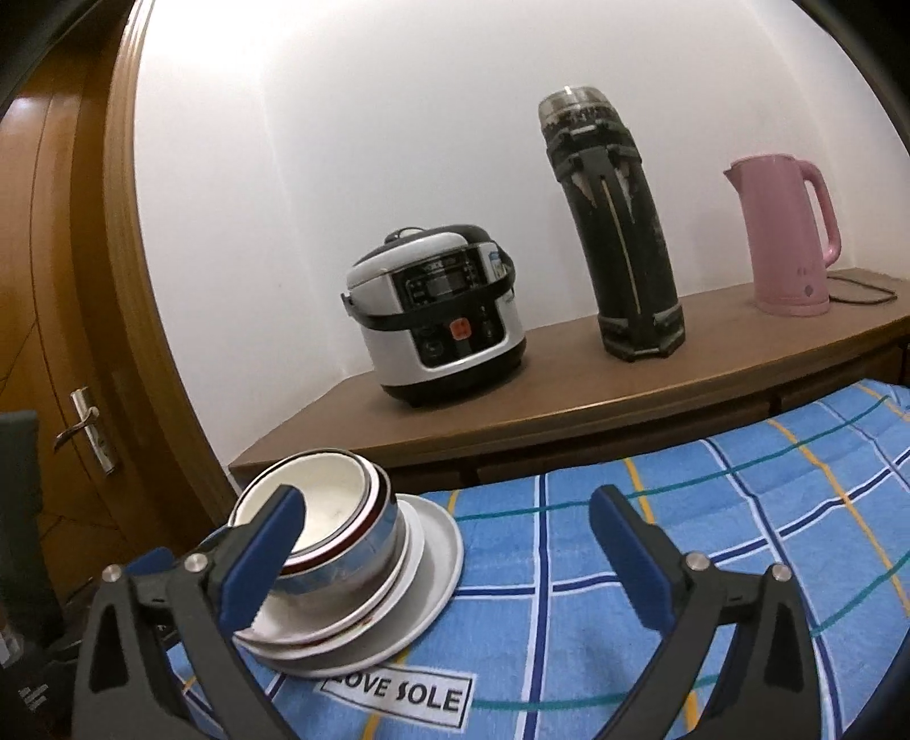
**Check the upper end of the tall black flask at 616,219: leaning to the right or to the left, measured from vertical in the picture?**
to the left

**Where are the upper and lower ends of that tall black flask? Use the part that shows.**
564,87 and 645,359

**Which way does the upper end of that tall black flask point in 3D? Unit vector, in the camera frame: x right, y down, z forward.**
(-0.29, -0.93, -0.24)

